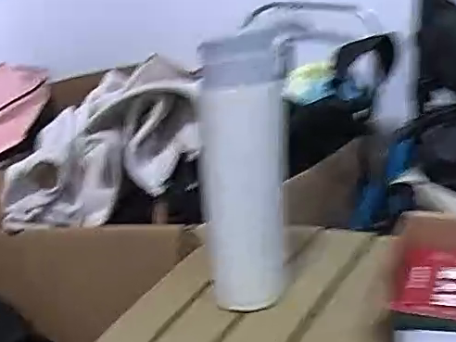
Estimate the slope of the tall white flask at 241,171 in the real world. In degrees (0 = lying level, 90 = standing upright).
89°
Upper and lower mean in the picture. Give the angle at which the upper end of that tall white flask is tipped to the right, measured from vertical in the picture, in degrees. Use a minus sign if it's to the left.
-2
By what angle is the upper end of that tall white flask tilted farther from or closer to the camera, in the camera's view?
Closer by 18°
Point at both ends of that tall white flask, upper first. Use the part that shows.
242,33 and 251,311
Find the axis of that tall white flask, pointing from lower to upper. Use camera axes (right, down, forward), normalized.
(-0.09, -0.95, -0.29)
